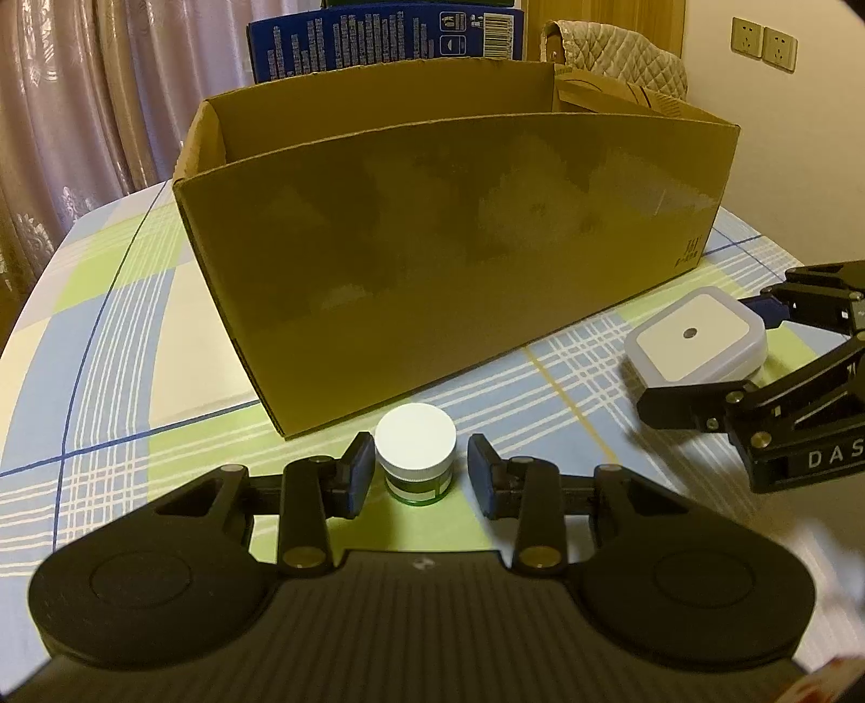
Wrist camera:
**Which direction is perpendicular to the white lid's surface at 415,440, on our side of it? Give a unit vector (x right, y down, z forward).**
x=-0.03, y=-0.72, z=-0.69

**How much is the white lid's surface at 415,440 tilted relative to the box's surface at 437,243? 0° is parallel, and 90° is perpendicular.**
87 deg

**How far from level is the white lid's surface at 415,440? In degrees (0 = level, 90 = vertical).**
3 deg

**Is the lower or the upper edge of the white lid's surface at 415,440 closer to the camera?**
lower

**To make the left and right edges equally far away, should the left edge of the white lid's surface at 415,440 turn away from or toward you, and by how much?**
turn it toward me by 4 deg

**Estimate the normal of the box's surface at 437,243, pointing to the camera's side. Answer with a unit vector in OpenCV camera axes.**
x=0.45, y=0.65, z=-0.61

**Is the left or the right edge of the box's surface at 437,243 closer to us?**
left

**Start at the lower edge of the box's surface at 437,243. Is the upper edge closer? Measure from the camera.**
yes

